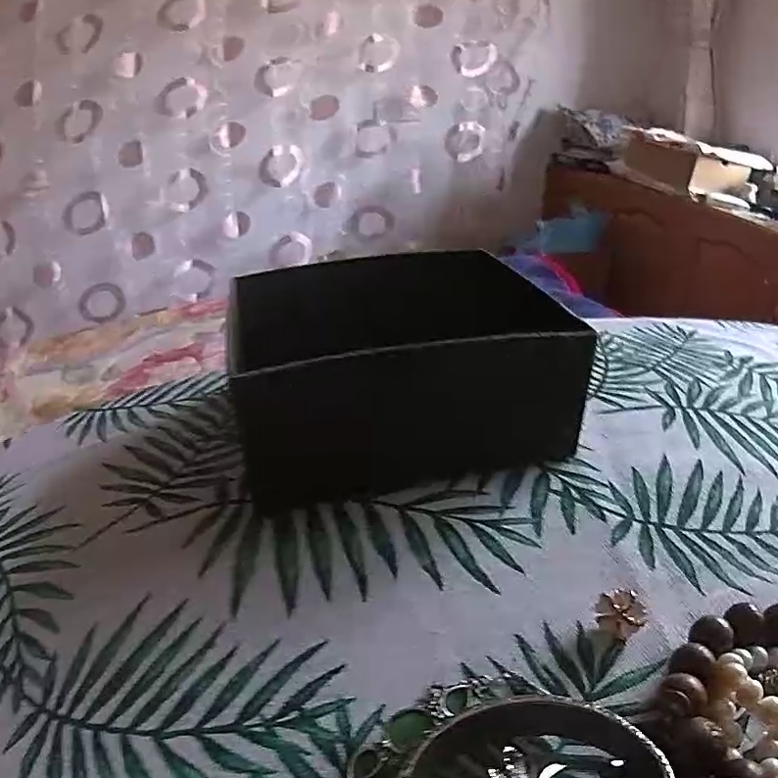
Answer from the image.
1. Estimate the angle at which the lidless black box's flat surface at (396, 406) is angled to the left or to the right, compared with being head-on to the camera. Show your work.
Normal (right, down, forward): x=0.22, y=0.45, z=-0.86
Result: 15° right.
